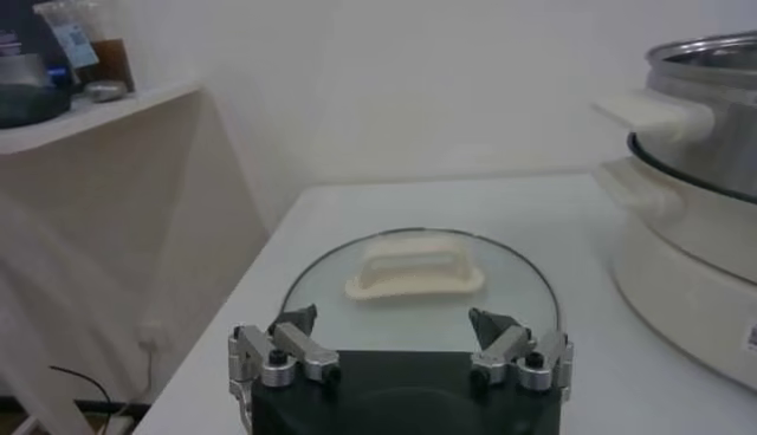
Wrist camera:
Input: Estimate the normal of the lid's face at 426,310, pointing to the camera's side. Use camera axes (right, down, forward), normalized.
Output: [-0.11, -0.86, -0.51]
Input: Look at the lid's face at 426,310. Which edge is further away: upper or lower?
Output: The upper edge
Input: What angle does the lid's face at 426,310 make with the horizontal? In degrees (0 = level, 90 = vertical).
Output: 1°
